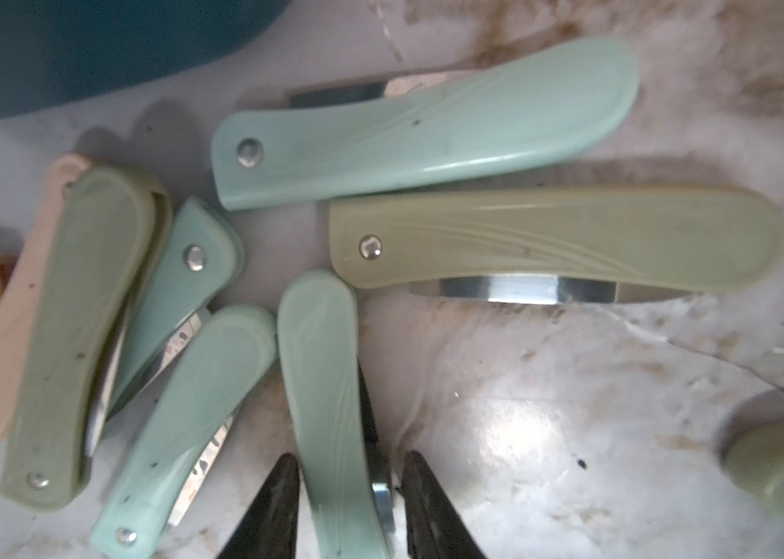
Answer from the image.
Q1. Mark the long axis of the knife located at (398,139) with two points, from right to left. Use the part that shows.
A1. (636,97) and (211,173)

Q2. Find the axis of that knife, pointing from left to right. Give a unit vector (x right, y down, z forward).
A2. x=0.99, y=-0.11, z=-0.01

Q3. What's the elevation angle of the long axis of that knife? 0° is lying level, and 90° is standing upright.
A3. 0 degrees

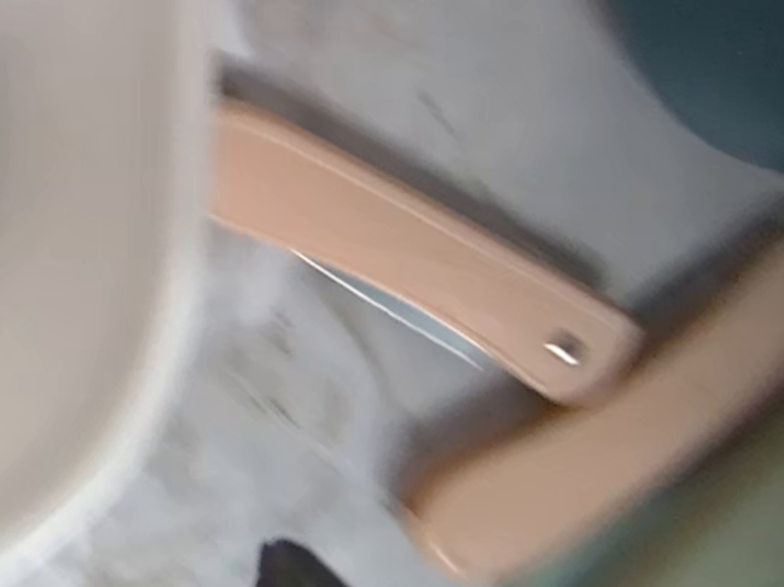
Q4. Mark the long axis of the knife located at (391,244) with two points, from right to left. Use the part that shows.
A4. (621,375) and (203,137)

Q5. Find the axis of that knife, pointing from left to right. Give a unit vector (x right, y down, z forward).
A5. x=0.74, y=0.40, z=0.54

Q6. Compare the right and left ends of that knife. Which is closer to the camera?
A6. the left end

